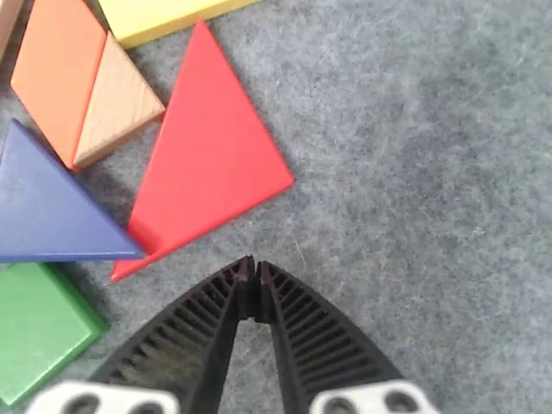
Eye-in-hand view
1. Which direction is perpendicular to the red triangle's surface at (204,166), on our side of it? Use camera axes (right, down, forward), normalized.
[0.06, -0.06, -1.00]
